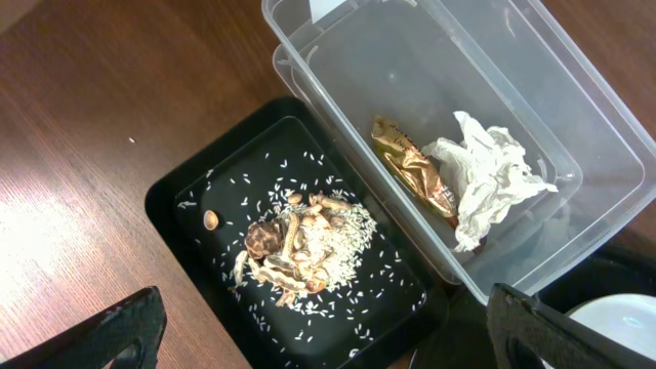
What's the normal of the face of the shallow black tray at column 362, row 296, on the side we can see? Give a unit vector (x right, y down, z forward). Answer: (0.00, -0.07, -1.00)
